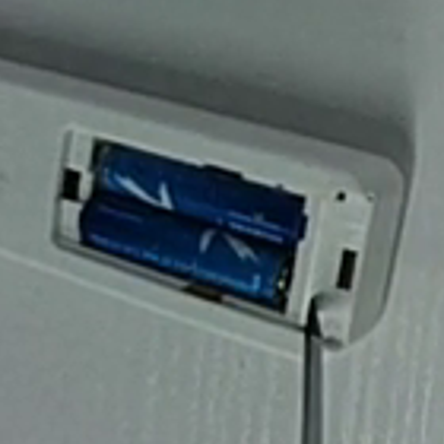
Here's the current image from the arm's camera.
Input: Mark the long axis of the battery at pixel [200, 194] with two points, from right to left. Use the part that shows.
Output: [307, 225] and [93, 162]
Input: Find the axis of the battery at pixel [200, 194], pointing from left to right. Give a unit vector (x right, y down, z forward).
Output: (0.88, 0.26, -0.41)
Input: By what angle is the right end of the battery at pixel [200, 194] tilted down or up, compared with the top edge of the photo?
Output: Down by 16°
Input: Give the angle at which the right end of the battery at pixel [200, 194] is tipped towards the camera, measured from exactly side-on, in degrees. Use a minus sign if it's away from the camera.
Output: 26
